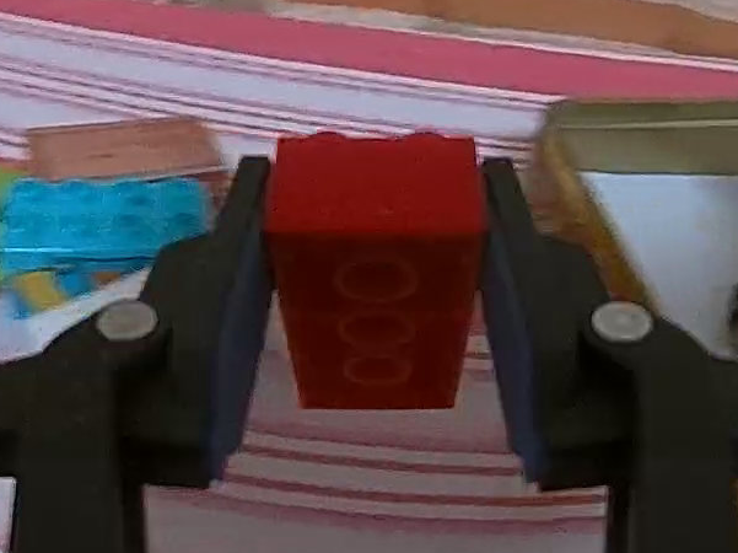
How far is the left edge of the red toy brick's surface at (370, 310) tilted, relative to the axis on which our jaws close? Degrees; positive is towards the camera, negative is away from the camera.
-2
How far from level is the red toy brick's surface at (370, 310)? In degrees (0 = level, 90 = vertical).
82 deg
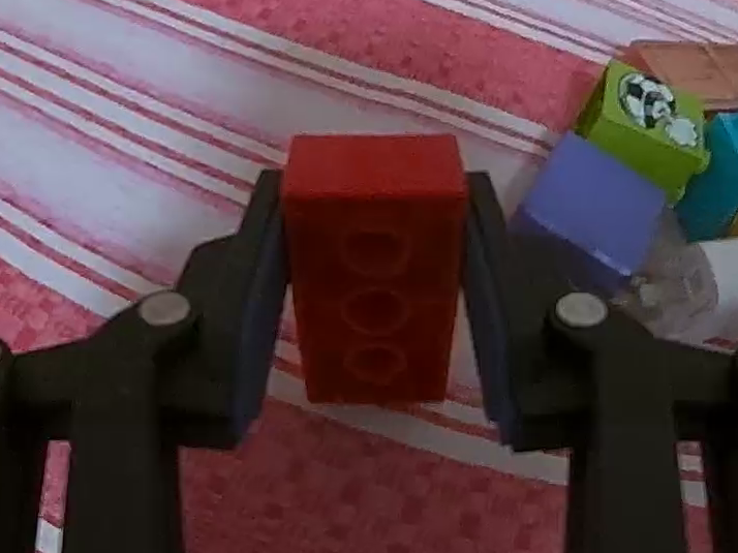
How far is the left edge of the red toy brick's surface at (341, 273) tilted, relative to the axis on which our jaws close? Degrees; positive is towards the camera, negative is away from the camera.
0
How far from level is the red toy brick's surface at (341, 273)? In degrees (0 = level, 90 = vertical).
69 deg
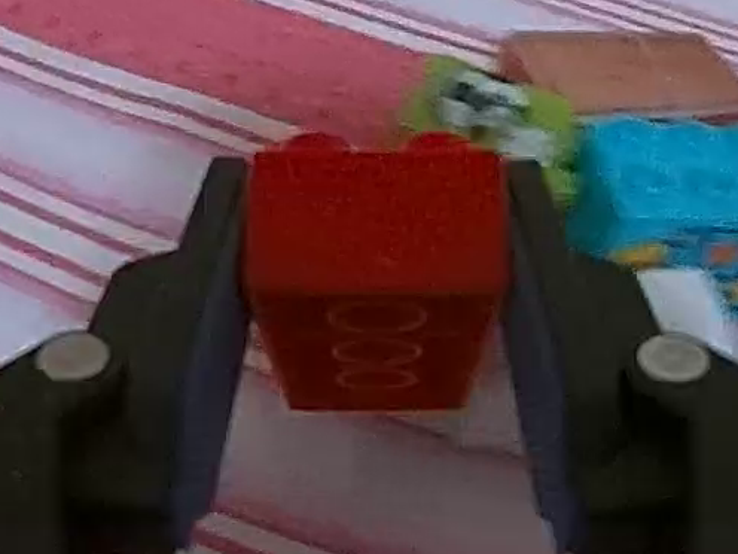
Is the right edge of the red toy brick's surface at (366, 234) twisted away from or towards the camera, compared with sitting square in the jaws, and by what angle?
Towards by 2 deg
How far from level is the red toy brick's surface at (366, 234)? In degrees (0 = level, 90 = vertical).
32 deg
